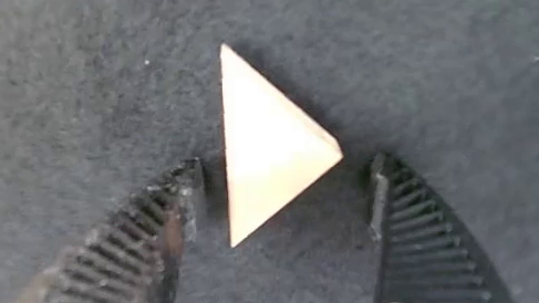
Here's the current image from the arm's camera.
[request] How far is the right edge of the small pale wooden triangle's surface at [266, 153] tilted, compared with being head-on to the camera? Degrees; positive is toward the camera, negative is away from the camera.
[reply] -2
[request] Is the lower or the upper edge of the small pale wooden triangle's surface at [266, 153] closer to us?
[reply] The upper edge.
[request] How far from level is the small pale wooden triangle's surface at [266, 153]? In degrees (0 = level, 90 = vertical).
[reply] 2 degrees.
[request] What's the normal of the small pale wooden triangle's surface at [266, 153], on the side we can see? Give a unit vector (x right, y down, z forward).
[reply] [0.04, 0.50, -0.86]
